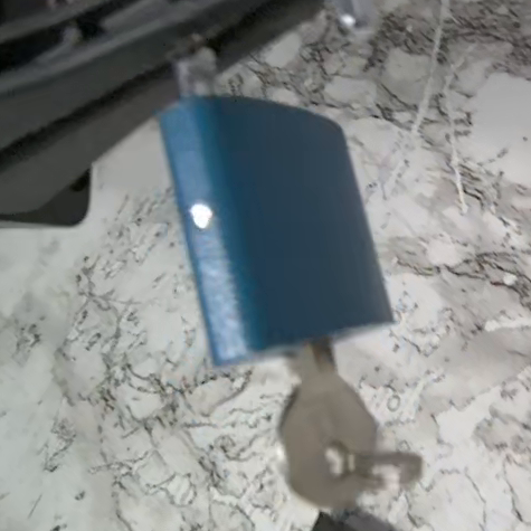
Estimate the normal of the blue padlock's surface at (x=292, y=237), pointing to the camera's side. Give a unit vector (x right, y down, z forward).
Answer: [0.61, -0.26, -0.75]
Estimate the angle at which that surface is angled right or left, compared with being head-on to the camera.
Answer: right by 42 degrees
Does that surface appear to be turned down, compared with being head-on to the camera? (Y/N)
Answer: N
